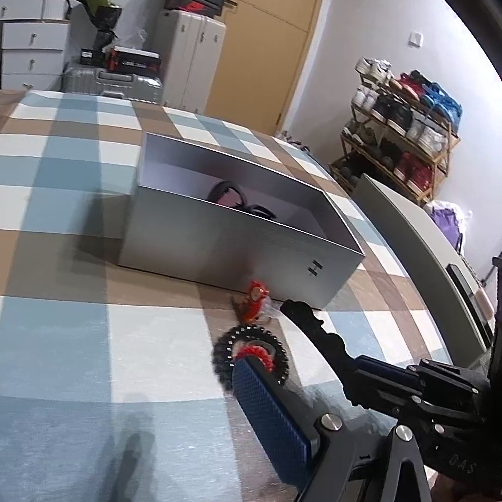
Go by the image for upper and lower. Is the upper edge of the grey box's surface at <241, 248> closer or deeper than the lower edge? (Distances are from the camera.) closer
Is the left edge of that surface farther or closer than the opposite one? closer
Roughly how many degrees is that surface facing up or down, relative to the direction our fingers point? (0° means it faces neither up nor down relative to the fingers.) 29° down
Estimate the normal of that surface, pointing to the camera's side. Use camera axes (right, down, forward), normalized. x=0.20, y=0.64, z=-0.74
